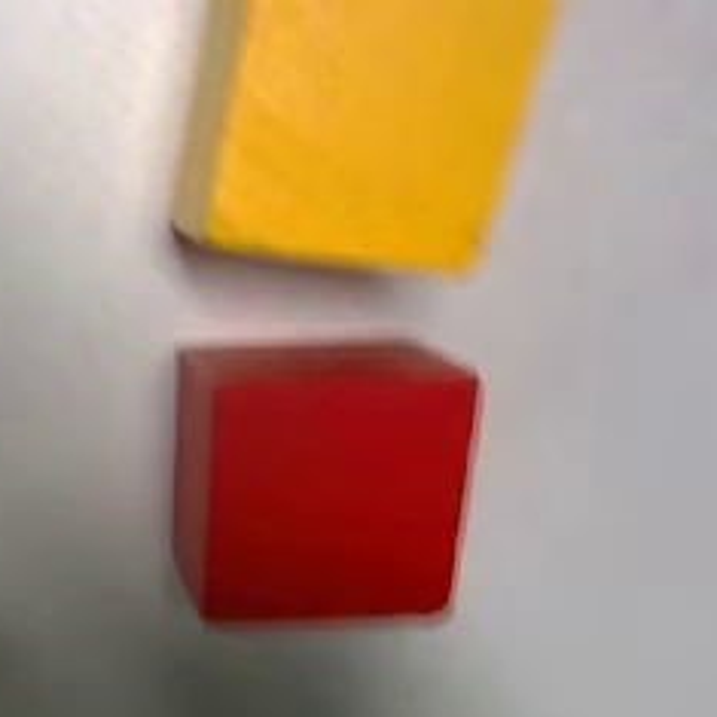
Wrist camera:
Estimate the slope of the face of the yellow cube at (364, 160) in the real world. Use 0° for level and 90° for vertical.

5 degrees

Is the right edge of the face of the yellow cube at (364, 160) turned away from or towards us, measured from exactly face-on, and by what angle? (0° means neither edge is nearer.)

away from us by 15 degrees

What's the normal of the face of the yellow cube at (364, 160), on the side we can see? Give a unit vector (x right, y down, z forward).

(0.26, 0.25, -0.93)

